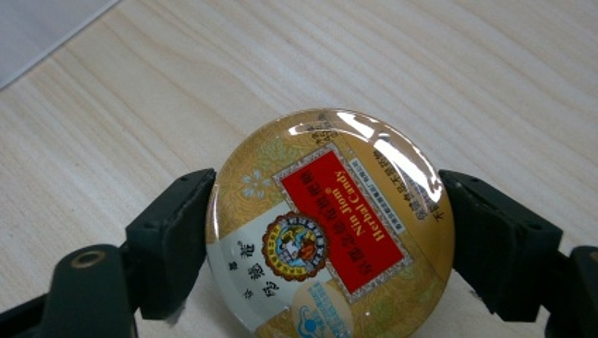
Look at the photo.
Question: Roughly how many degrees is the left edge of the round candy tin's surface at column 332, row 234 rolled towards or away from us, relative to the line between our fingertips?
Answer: Towards by 2°

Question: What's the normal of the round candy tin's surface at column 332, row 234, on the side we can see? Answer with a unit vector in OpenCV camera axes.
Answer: (0.05, -0.20, -0.98)

